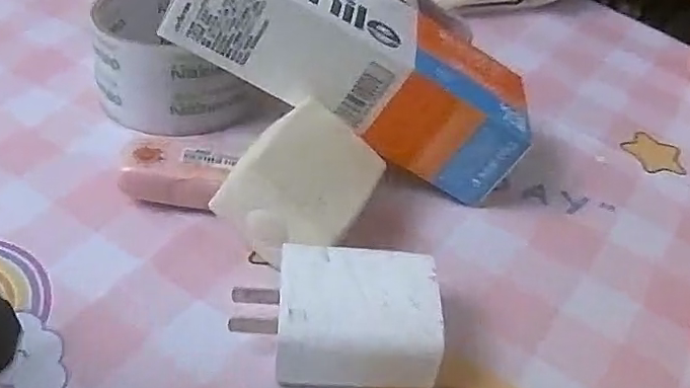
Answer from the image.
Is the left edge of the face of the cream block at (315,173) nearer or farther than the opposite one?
Nearer

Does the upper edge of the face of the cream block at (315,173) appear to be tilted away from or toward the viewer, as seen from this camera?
Away from the viewer

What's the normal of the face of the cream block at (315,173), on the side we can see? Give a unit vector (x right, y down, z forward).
(0.55, -0.47, -0.69)

